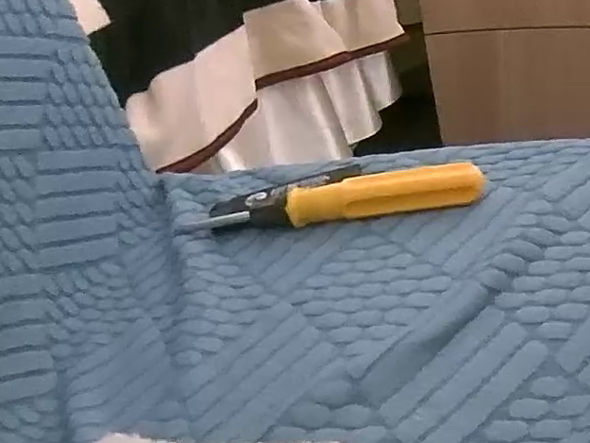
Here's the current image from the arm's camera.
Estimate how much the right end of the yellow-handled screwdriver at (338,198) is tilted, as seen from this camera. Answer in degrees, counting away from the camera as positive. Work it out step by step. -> Ends: right (485,182); left (193,222)
Axis, left to right (right, down, forward): [0.90, -0.11, -0.43]
Result: -22
